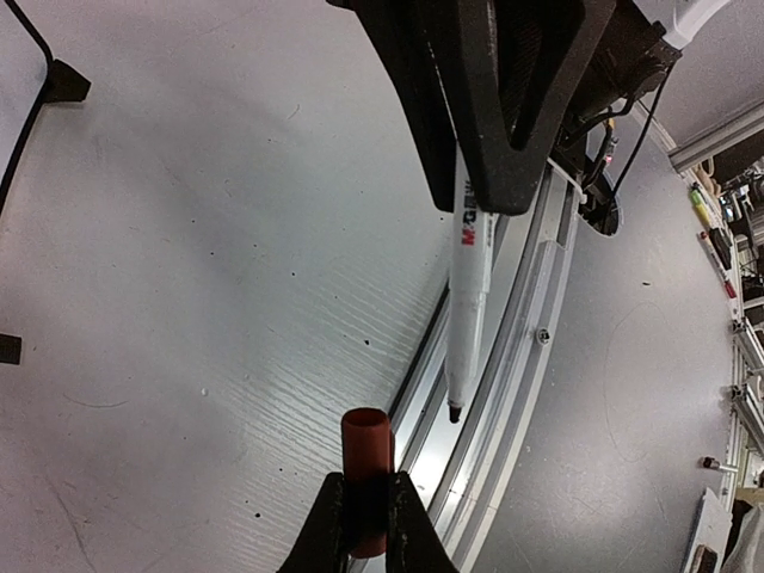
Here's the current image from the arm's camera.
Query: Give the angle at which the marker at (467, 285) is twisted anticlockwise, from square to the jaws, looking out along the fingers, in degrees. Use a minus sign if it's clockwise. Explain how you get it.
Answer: Ends: upper (470, 147); lower (457, 422)
Axis, lower to upper (right, down, forward): (0.03, -0.99, -0.11)
Fingers: (-0.02, -0.45, 0.90)
Result: -2
